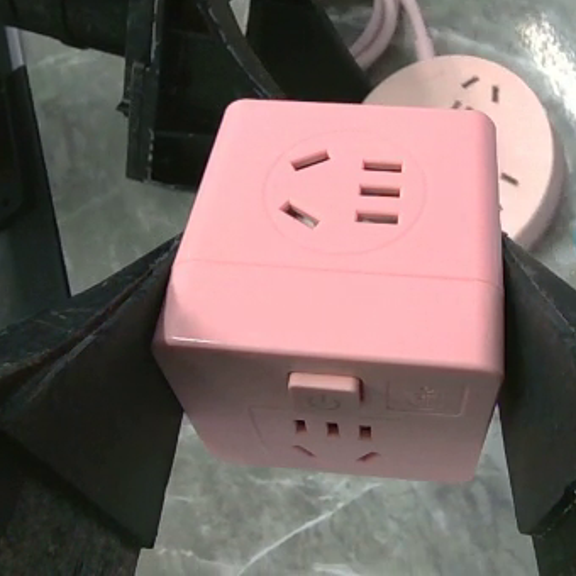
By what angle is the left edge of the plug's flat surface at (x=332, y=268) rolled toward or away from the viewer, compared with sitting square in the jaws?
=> away from the viewer by 2°
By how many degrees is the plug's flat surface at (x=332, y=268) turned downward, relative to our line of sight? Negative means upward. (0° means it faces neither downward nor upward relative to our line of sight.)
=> -32
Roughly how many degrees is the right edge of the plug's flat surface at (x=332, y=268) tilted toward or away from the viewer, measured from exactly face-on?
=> toward the viewer by 5°
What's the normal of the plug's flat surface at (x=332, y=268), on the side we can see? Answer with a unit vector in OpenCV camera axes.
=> x=-0.13, y=-0.51, z=-0.85
